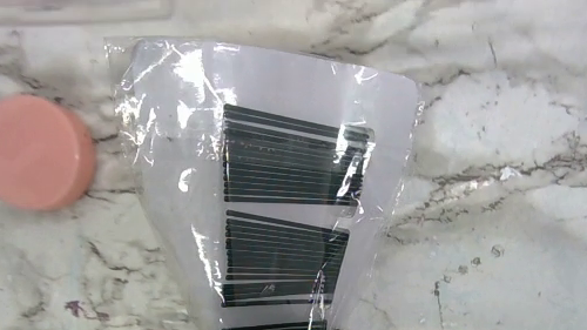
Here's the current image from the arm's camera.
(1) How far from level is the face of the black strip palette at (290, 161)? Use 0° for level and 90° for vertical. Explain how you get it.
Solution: Normal (right, down, forward): [0.12, 0.04, -0.99]
Up: [-0.09, -0.09, -0.99]
Result: 14 degrees
